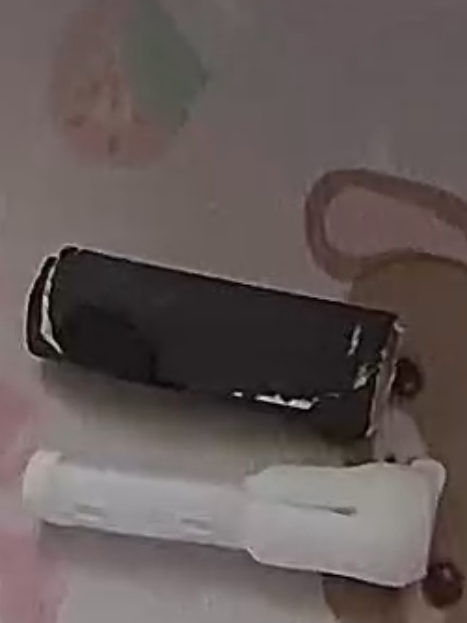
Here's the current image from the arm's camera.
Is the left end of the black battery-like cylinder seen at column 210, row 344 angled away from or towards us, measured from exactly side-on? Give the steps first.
Ends: left column 29, row 296; right column 391, row 388
Axis, right to left (right, down, forward): [-0.95, -0.23, 0.22]
Result: Away
